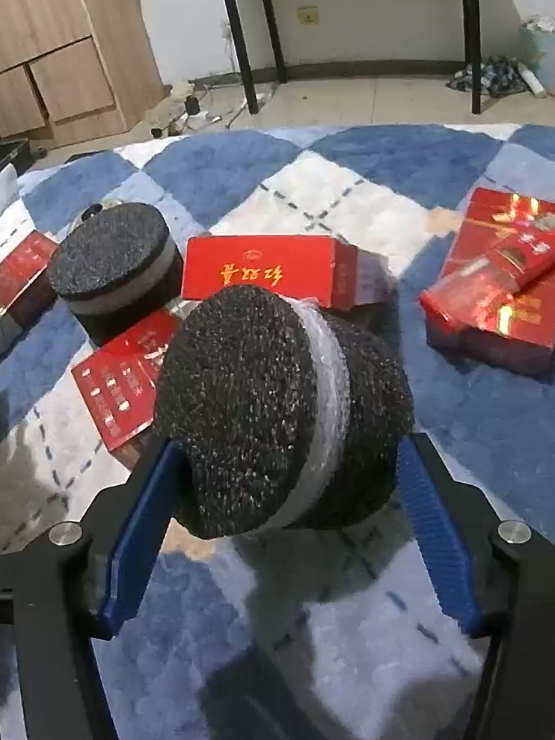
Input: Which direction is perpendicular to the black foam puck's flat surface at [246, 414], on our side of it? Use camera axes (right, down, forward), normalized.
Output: [-0.59, -0.23, -0.77]
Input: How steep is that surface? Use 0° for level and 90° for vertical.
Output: 27°
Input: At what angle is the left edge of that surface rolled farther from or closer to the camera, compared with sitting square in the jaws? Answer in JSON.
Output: {"direction": "farther", "degrees": 35}
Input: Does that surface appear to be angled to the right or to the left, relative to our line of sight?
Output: left
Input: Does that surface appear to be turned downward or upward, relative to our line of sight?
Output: up
